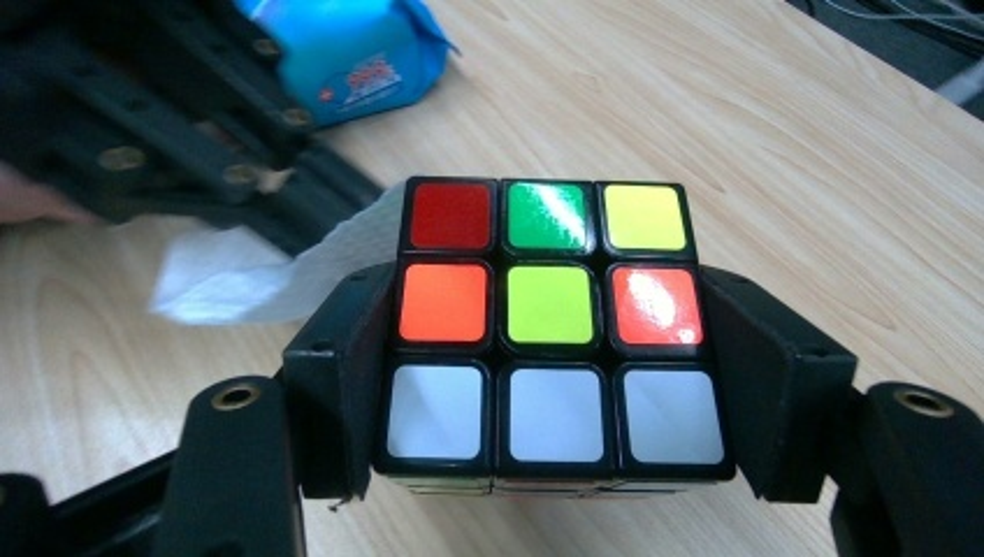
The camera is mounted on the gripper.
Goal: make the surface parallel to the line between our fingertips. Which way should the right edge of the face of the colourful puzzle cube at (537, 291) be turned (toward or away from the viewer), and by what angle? Turn it 2 degrees toward the viewer.
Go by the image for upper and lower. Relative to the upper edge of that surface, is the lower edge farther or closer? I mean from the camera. Closer.
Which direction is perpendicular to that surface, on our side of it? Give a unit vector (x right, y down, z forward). x=0.04, y=-0.46, z=-0.89
